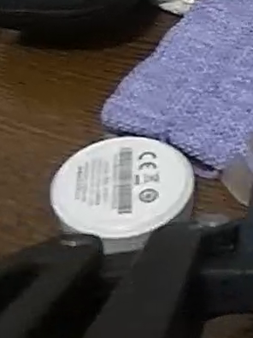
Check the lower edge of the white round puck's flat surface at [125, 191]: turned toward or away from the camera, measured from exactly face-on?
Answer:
toward the camera
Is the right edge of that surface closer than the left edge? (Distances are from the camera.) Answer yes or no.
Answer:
yes
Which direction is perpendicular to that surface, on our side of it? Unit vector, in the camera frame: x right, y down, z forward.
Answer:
x=-0.18, y=-0.73, z=-0.66
